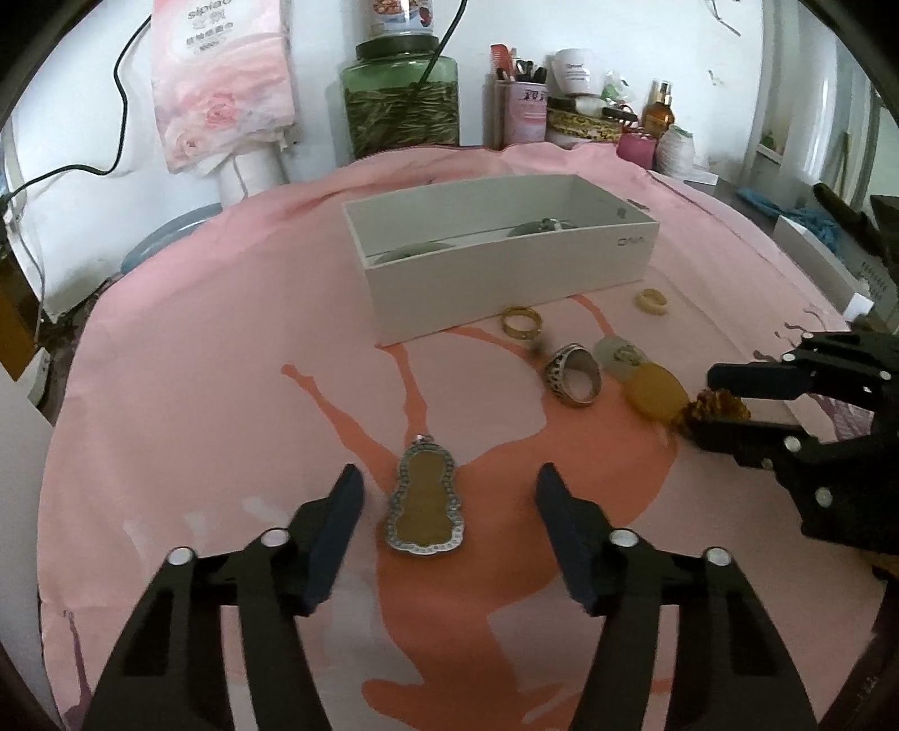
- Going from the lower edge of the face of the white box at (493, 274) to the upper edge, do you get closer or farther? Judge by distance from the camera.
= closer
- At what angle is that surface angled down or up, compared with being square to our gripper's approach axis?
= 34° down
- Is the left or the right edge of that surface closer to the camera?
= left
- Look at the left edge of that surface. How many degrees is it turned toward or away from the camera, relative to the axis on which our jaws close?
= 21° toward
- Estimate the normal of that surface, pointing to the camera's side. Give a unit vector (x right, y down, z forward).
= x=0.36, y=0.68, z=-0.64
